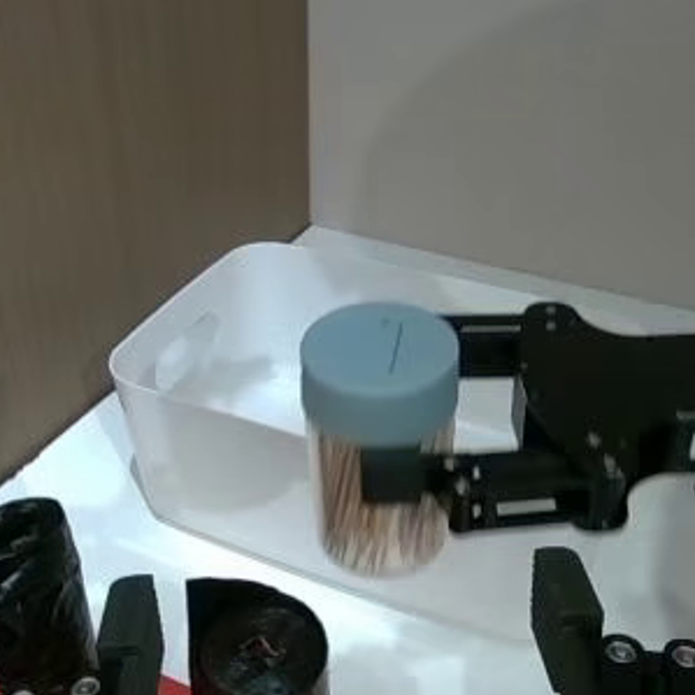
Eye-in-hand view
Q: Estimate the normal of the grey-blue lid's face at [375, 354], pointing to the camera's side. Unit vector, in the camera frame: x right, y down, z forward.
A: (-0.04, -0.82, -0.58)
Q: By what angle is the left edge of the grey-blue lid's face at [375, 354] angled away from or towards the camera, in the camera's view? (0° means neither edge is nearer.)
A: away by 2°
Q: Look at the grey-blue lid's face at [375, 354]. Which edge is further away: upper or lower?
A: upper
